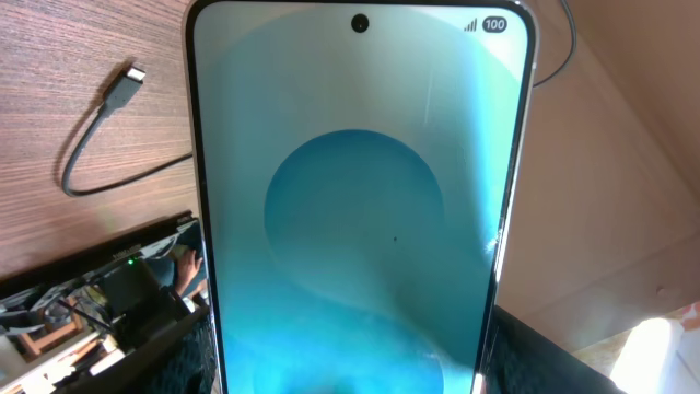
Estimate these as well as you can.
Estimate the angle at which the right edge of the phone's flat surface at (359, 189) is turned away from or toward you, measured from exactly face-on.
1° toward

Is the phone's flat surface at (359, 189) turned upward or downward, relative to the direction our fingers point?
up

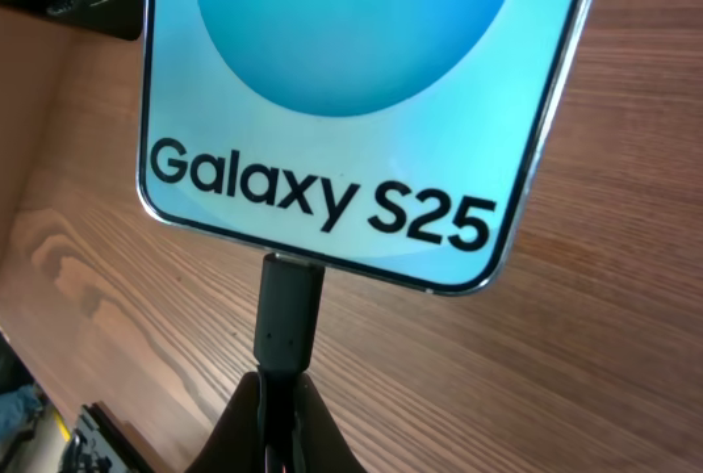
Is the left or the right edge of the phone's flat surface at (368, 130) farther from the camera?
left

